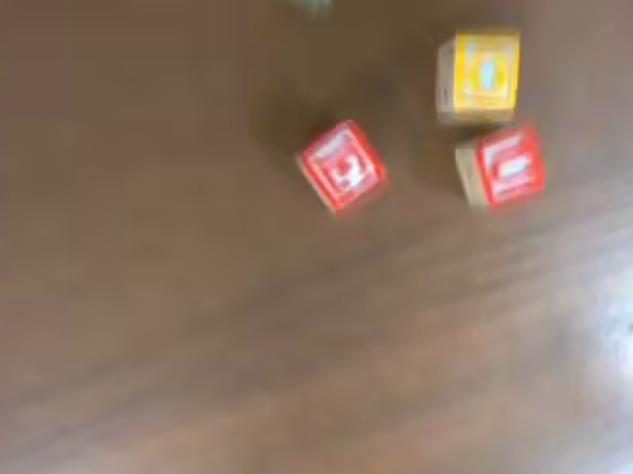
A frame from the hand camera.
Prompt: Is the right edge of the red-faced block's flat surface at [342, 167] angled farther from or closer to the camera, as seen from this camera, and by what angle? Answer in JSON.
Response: {"direction": "farther", "degrees": 7}

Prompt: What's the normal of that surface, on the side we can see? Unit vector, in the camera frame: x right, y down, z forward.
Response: (0.08, 0.13, -0.99)

